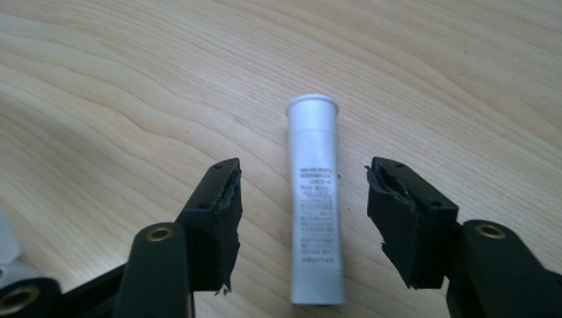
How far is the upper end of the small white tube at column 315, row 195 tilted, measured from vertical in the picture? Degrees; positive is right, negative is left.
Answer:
-1
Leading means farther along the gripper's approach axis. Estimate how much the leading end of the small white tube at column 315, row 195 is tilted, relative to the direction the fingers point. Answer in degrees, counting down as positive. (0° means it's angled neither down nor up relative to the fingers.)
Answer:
-50
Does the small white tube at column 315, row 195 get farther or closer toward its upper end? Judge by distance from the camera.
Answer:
farther
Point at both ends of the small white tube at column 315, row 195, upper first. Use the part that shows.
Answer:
column 313, row 94 and column 317, row 304
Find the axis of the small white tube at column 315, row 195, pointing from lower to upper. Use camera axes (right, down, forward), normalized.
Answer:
[0.02, -0.93, 0.38]
